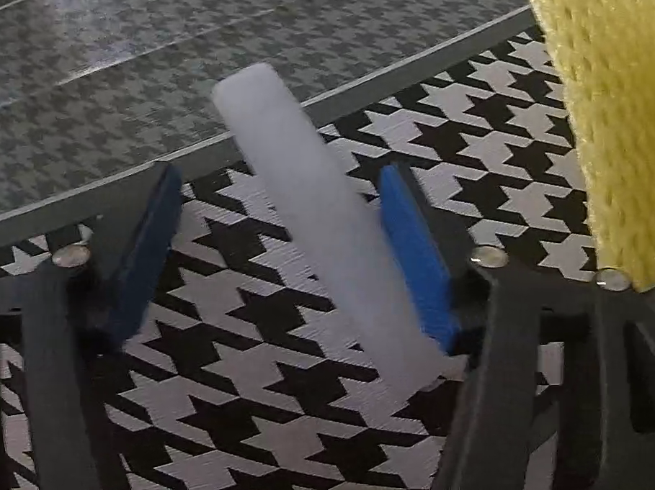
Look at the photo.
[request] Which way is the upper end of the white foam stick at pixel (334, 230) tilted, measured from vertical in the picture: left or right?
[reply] Left
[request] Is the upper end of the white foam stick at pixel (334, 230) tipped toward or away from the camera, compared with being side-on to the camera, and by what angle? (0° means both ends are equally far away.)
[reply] Away by 8 degrees
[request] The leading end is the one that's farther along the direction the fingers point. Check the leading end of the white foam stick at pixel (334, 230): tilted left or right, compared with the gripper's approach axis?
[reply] Left
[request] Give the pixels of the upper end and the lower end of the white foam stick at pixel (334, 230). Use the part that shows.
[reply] (243, 68) and (427, 386)
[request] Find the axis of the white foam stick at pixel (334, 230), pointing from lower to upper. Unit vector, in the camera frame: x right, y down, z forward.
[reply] (-0.49, -0.87, 0.09)
